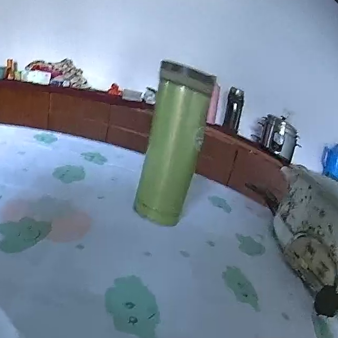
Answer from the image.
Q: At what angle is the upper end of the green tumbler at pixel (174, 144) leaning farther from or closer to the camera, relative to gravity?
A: 0 degrees
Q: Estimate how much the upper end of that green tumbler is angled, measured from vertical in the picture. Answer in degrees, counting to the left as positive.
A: -12
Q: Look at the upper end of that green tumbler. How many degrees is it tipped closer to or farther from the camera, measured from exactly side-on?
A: 10 degrees closer
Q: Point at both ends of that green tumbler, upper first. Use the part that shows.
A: (186, 65) and (154, 222)
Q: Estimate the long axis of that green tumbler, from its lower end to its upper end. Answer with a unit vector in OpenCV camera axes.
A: [0.28, -0.93, -0.25]
